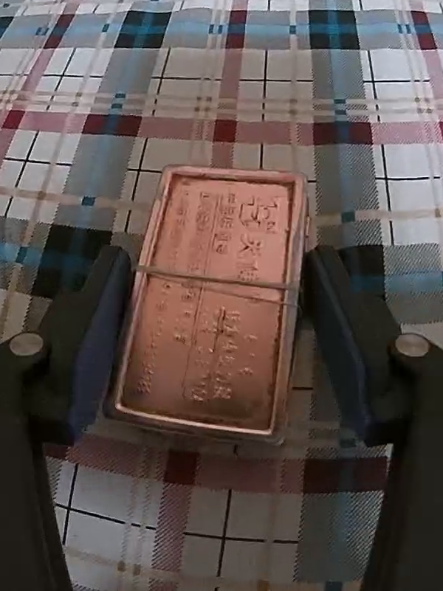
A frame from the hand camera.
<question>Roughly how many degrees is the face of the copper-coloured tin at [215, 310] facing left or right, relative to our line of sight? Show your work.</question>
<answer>Normal (right, down, forward): [-0.05, -0.30, -0.95]
Result: Left by 4 degrees</answer>
